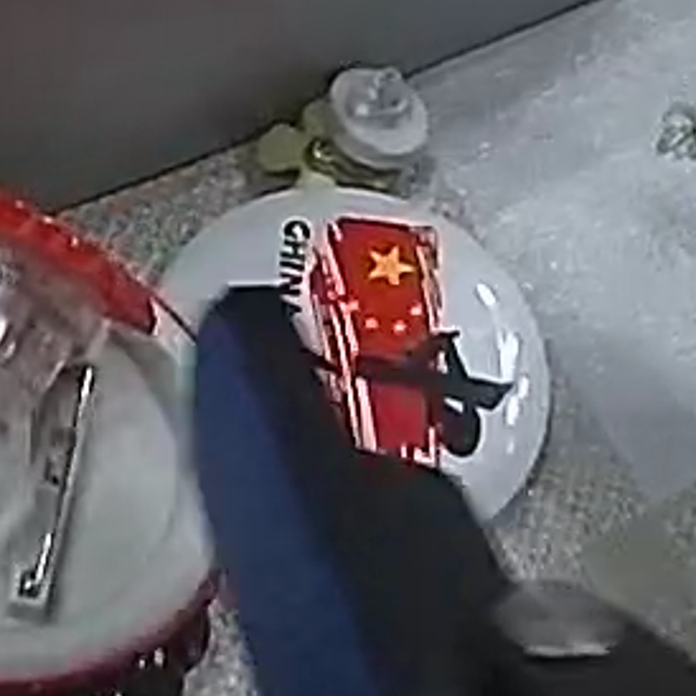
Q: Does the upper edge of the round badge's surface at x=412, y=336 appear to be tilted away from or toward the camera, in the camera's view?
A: away
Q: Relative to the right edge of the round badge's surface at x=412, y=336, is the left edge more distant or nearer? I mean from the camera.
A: nearer
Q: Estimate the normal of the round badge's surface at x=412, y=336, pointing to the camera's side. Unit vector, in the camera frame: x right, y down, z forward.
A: (0.28, -0.46, -0.84)
